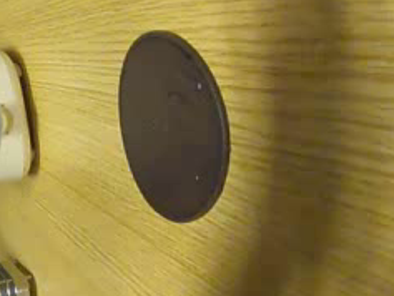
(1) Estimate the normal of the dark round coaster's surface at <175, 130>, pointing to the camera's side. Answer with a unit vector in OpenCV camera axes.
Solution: x=-0.82, y=0.15, z=-0.55
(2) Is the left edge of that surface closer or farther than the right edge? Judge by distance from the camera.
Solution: Farther
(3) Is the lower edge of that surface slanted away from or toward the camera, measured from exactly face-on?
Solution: Away from the camera
